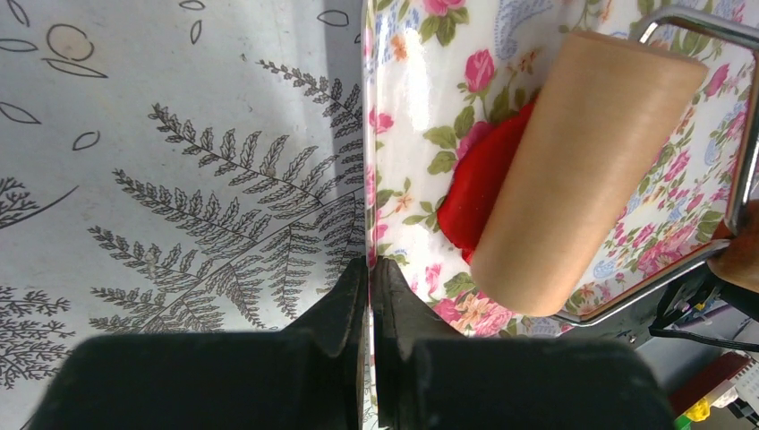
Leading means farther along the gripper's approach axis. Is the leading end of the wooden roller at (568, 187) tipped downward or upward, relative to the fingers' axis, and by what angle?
Up by 71 degrees
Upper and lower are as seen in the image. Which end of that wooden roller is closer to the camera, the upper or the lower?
Upper
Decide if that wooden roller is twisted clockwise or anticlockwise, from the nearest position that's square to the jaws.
Clockwise
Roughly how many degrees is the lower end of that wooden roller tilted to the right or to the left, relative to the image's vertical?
Left by 28 degrees
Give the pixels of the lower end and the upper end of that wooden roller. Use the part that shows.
(504, 306) and (643, 44)
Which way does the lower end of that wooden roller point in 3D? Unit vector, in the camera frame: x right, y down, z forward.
x=-0.22, y=0.84, z=0.49
